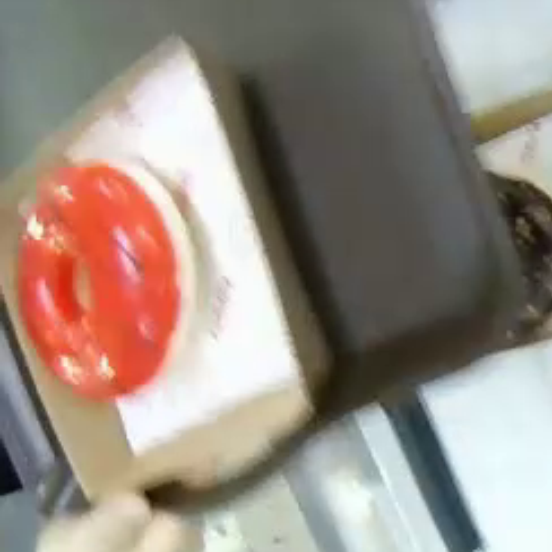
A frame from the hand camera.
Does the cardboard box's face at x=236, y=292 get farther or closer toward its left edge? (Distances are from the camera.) Farther
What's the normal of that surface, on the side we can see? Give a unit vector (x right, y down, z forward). x=-0.52, y=0.15, z=-0.84
